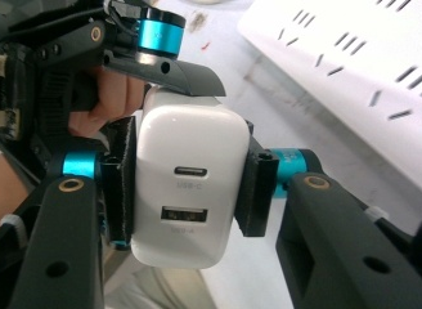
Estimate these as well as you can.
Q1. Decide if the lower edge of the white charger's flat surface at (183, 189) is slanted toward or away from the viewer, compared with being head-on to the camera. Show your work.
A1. Normal (right, down, forward): x=0.17, y=0.30, z=-0.94
Result: away from the viewer

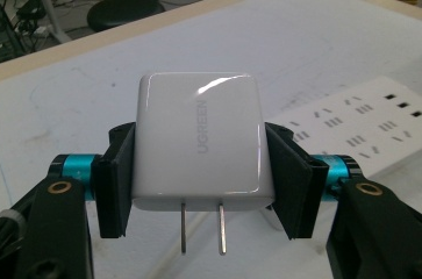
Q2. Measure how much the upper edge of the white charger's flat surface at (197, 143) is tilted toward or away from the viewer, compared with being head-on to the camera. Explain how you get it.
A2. Normal (right, down, forward): x=0.10, y=-0.43, z=-0.90
Result: 24° away from the viewer

